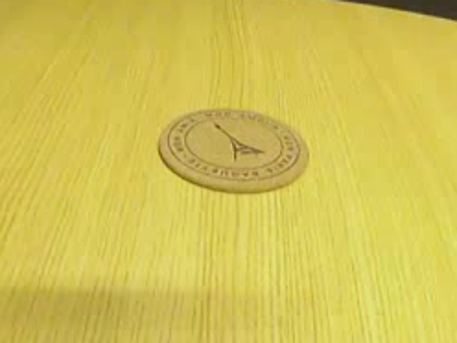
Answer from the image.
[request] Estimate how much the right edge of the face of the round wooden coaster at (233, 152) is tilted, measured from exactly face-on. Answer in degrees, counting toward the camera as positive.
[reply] -8
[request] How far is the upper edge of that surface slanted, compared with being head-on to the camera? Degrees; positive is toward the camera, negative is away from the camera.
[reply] -56
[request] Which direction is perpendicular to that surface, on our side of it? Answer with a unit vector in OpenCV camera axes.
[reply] (0.07, -0.80, -0.60)
